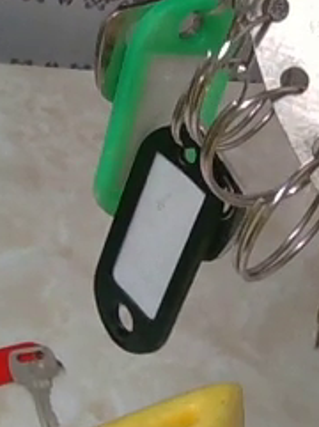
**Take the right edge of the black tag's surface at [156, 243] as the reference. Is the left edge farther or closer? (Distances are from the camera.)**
farther

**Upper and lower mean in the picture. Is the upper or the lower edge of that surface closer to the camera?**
the upper edge

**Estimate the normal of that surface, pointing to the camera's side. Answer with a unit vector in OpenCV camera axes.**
x=-0.73, y=0.23, z=-0.65

